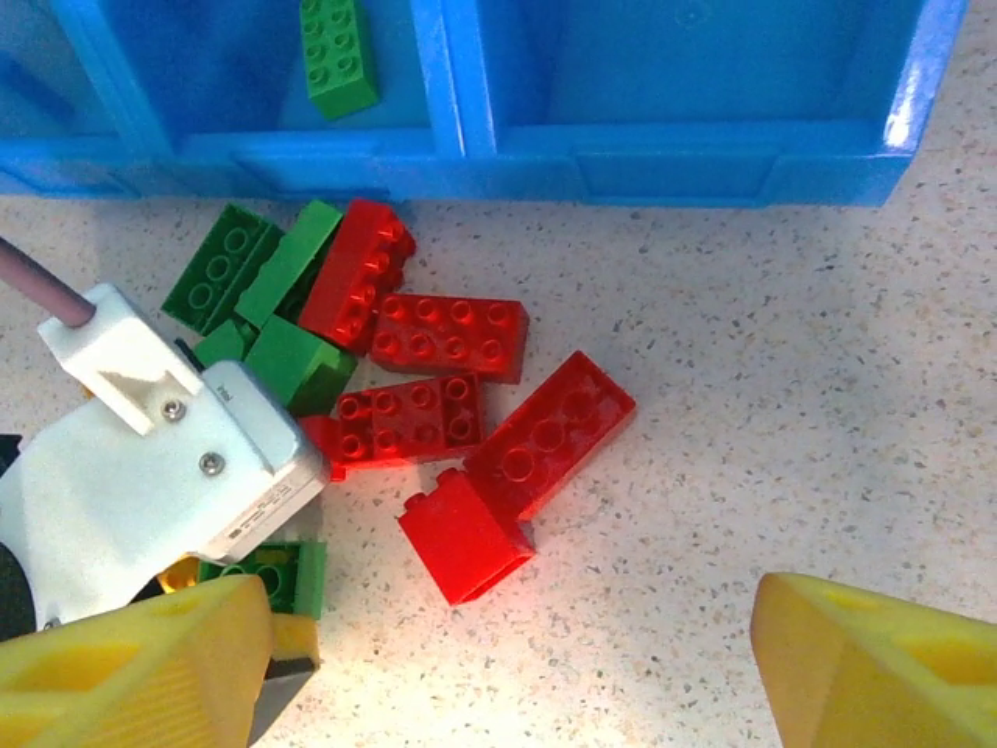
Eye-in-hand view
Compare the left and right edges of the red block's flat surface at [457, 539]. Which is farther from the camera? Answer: The left edge.
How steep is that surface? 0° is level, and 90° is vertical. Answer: 0°.
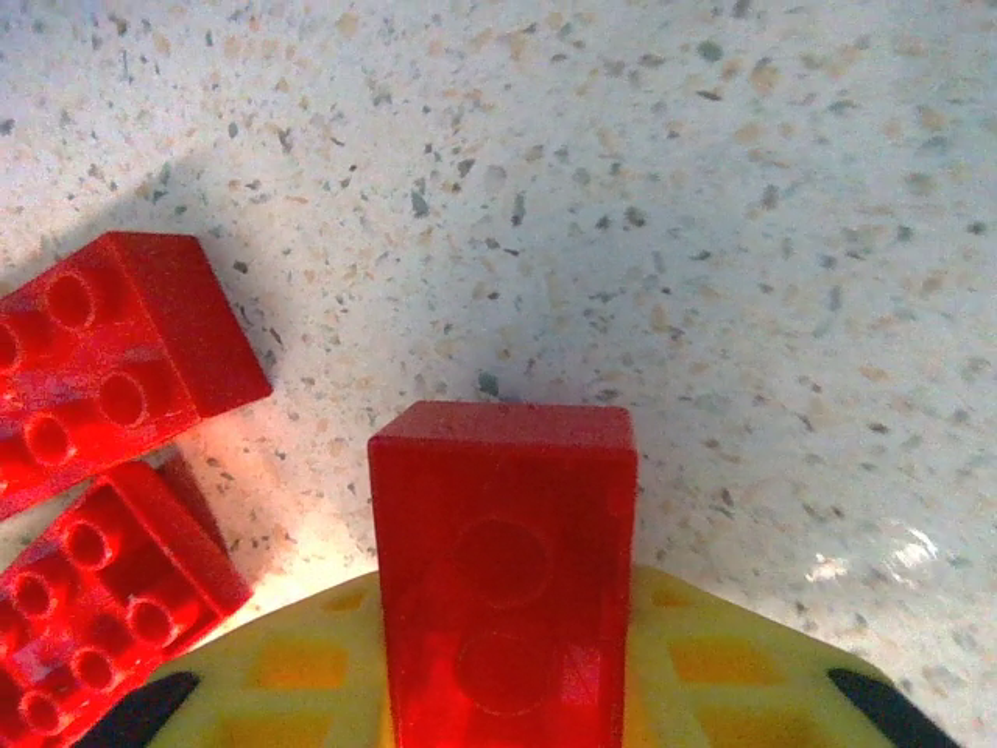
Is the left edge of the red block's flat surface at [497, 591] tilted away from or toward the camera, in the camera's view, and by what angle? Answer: 7° away from the camera.
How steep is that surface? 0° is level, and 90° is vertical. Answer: 6°.
